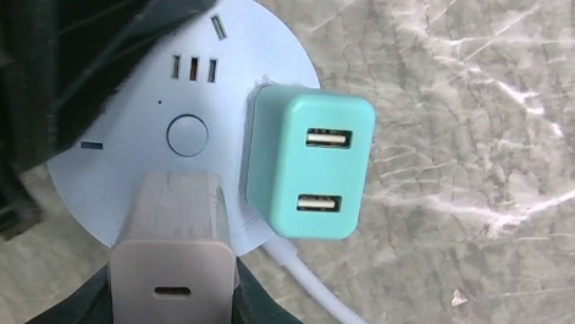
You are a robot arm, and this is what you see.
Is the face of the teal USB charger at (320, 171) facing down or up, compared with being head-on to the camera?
Down.

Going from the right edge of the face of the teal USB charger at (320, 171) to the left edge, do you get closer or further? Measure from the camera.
Closer.

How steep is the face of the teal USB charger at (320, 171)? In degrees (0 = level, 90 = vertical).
3 deg.

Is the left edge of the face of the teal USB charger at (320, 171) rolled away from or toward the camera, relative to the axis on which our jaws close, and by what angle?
Toward by 8 deg.

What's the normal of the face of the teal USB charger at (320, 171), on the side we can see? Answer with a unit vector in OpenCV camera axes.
(0.30, 0.23, -0.93)

